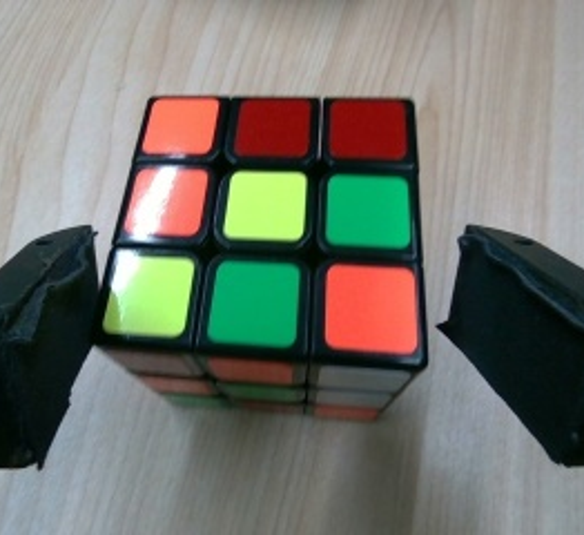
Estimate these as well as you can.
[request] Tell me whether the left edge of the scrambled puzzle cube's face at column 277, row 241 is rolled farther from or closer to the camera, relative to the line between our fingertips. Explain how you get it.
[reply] Normal (right, down, forward): [-0.05, -0.37, -0.93]
Line between the fingertips: [0.99, 0.00, 0.10]
Result: Farther.
